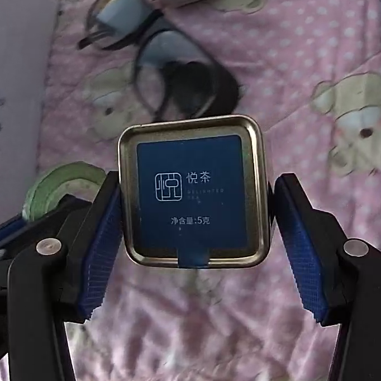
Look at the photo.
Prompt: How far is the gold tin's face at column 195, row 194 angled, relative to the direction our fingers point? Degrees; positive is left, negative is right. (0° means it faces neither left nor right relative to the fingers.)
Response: 18

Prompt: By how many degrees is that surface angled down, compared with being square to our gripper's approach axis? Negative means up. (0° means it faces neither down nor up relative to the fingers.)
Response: -27

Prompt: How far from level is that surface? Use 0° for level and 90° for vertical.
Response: 11 degrees

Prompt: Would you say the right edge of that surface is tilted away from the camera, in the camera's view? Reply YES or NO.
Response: NO

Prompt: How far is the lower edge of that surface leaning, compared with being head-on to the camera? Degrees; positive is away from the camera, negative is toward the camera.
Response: 5

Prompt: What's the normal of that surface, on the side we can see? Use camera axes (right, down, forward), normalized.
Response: x=-0.31, y=0.08, z=-0.95

